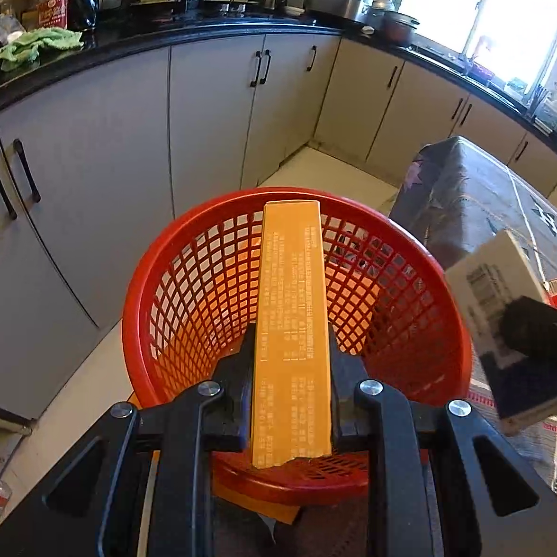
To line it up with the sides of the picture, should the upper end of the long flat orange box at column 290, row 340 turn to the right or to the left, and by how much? Turn it to the left by 1°.
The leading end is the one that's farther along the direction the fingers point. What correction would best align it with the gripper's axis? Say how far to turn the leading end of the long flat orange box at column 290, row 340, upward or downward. Turn it downward by 41°.
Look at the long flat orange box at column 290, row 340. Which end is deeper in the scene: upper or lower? The upper end.
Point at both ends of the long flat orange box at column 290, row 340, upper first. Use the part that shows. column 292, row 199 and column 287, row 479
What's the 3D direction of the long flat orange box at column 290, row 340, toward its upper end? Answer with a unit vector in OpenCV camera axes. x=0.04, y=-0.88, z=0.48
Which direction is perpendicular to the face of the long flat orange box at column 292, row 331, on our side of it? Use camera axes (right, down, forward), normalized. x=-0.07, y=-0.48, z=-0.88
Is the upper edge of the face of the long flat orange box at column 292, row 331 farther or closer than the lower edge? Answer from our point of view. Farther.
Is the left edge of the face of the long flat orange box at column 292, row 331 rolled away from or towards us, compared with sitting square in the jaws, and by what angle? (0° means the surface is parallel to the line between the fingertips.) Away from us by 3°.
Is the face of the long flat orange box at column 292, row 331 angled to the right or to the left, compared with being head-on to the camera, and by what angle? To the left by 2°.
